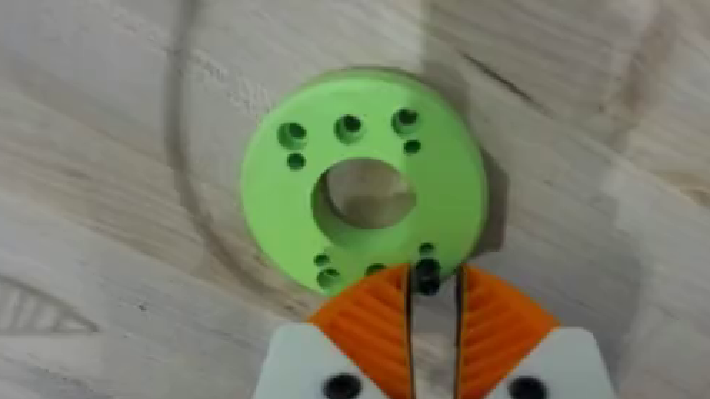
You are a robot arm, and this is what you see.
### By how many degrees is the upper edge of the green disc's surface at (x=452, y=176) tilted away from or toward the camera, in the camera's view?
22 degrees toward

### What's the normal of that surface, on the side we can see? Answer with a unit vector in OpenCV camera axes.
(-0.13, 0.42, -0.90)

